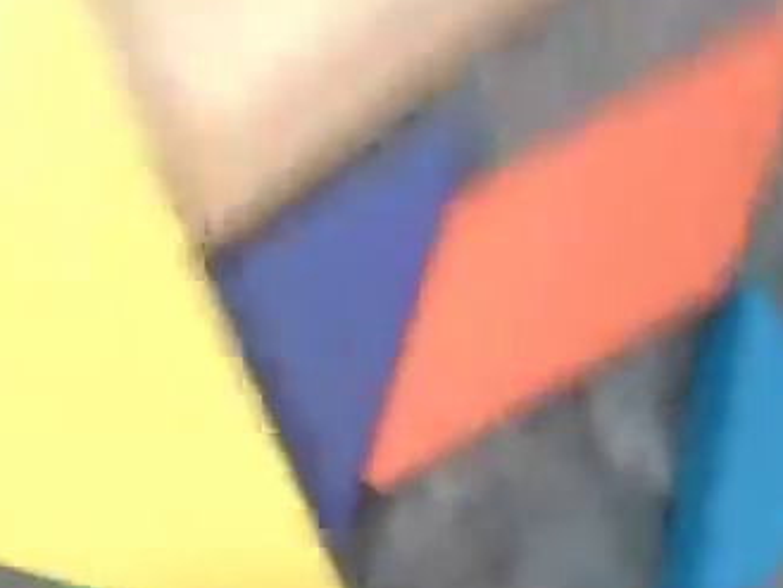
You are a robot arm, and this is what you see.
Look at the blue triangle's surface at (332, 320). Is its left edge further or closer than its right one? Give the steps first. Normal (right, down, forward): [0.26, 0.03, -0.96]
Result: closer
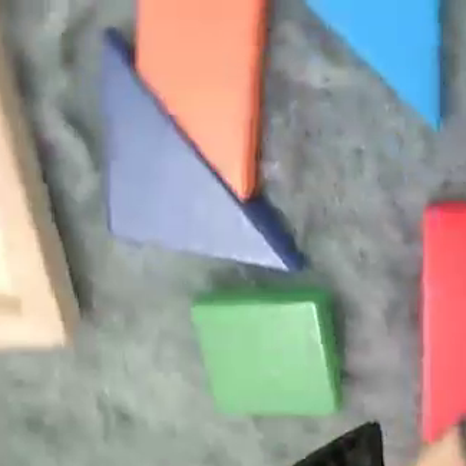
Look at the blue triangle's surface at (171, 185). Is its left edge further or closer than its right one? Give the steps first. Normal (right, down, forward): [-0.32, 0.31, -0.89]
Result: further
